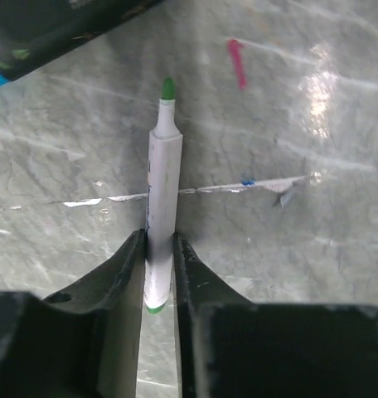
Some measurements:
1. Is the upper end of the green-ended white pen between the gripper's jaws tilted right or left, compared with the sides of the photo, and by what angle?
Right by 4°.
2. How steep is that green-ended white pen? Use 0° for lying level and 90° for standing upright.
1°.
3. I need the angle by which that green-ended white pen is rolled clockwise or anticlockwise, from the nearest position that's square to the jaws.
Clockwise by 4°.
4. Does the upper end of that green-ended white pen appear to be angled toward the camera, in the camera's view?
Yes.
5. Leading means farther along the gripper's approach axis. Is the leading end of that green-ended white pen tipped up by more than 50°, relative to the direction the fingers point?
Yes.
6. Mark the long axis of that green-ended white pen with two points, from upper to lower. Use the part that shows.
(170, 78) and (154, 313)
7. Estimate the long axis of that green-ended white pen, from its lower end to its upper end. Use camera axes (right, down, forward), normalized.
[0.10, -0.87, -0.48]
